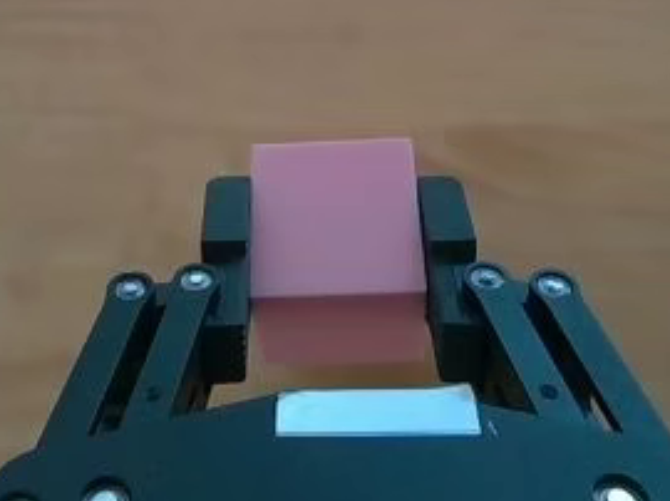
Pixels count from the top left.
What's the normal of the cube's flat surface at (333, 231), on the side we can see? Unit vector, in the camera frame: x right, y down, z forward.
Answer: (-0.05, -0.52, -0.85)
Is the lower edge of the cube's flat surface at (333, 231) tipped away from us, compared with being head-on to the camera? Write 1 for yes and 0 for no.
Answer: 0
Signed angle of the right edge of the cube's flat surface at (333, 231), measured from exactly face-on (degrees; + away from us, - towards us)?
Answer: -4
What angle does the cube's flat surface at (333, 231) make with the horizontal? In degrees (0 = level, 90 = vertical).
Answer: 5 degrees
